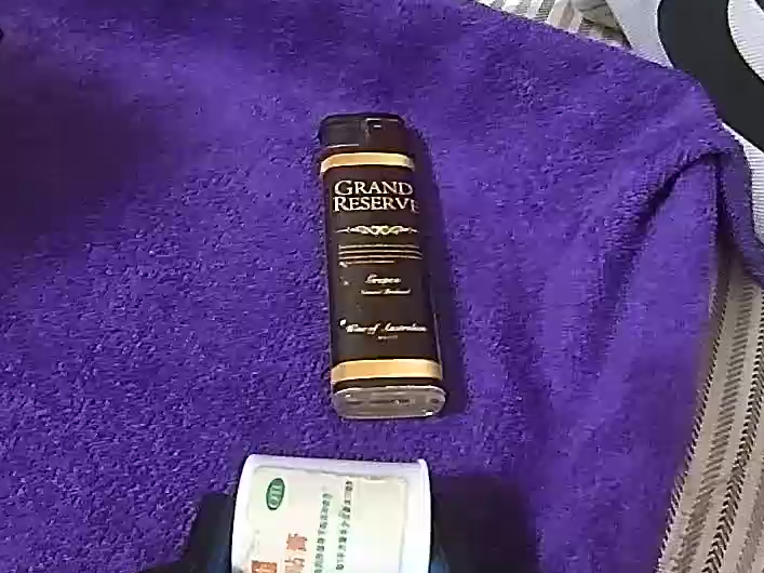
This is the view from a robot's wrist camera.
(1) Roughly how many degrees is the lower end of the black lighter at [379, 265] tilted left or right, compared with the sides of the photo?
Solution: right by 6 degrees
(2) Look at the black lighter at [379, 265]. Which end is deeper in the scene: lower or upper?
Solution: upper
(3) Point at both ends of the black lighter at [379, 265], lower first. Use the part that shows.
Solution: [392, 419] and [363, 112]
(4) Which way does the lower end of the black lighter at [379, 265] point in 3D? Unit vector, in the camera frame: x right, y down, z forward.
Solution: [0.08, 0.85, -0.52]
